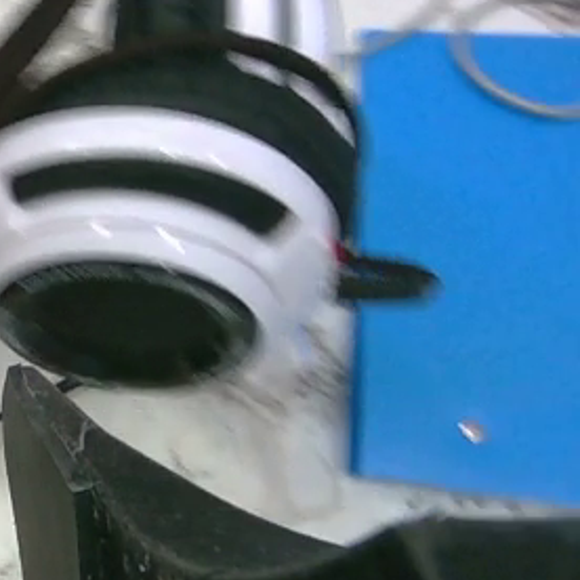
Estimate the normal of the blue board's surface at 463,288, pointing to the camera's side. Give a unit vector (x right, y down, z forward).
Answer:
[0.16, -0.42, -0.89]
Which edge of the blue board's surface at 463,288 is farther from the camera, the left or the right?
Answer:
right
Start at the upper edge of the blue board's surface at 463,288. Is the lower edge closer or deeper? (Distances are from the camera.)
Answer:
closer
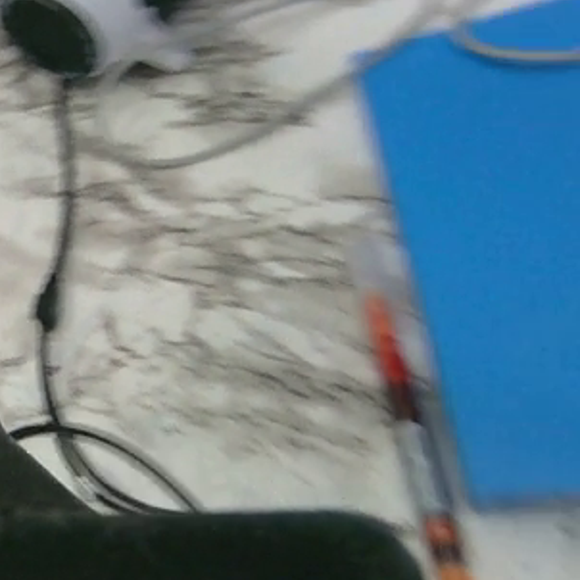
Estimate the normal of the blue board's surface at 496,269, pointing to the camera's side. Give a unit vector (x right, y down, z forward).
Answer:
[-0.19, -0.60, -0.78]
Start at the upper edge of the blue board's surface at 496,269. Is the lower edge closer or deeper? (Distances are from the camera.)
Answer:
closer
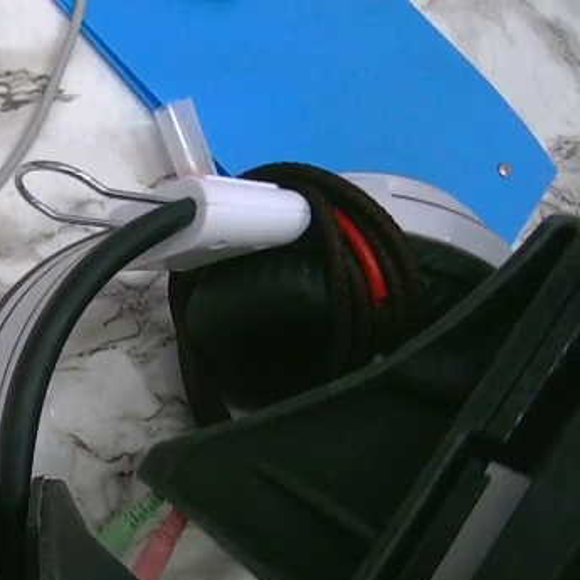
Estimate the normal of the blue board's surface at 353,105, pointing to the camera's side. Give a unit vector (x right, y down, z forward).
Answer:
[0.60, -0.32, -0.73]
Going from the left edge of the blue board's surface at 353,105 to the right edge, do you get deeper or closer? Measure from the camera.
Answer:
deeper
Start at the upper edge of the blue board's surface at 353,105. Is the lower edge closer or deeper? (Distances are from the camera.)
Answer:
closer
